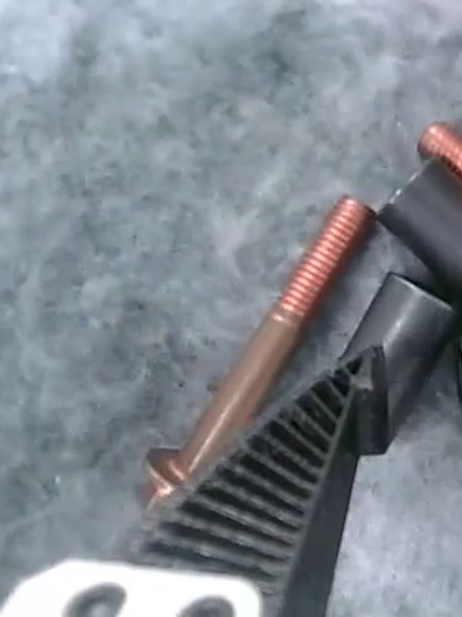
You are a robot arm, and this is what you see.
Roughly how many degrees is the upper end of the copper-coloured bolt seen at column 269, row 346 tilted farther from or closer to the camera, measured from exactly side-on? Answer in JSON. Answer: {"direction": "closer", "degrees": 7}
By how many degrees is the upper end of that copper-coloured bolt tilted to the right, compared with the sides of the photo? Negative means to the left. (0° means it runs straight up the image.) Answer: 33
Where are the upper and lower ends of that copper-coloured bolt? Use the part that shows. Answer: column 362, row 203 and column 163, row 510
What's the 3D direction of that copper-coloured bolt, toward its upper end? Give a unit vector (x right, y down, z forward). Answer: x=0.53, y=-0.84, z=-0.09
